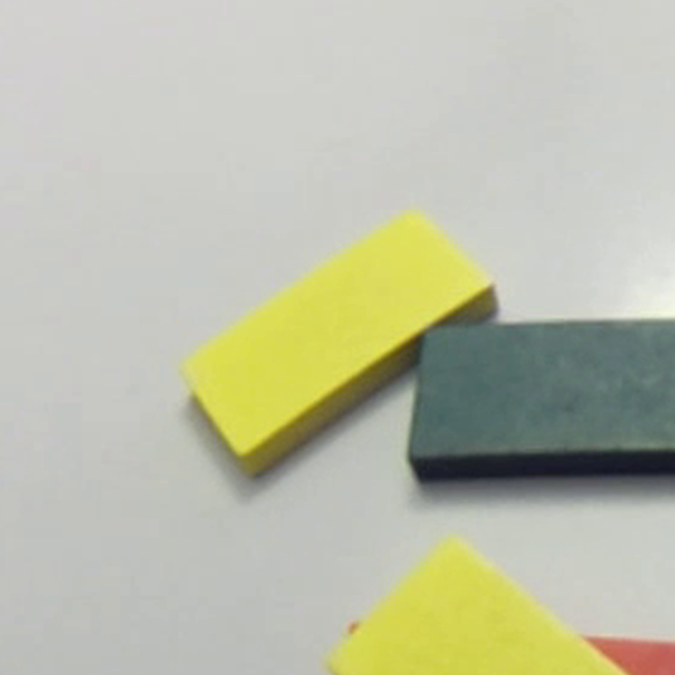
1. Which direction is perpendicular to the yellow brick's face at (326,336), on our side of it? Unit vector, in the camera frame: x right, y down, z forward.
[-0.25, -0.59, -0.77]
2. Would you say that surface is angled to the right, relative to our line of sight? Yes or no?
No
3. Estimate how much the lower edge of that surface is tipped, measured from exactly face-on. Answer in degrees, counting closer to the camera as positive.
38
